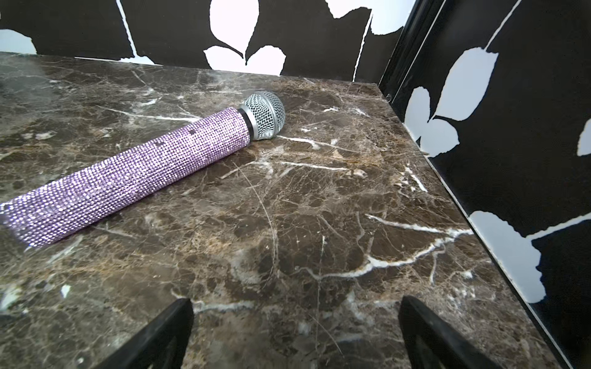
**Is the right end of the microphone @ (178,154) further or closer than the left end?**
further

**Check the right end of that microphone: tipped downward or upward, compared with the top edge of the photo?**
up

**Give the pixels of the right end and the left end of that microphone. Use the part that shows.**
(283,104) and (13,235)

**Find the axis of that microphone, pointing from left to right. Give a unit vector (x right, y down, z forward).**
[0.73, -0.50, 0.47]

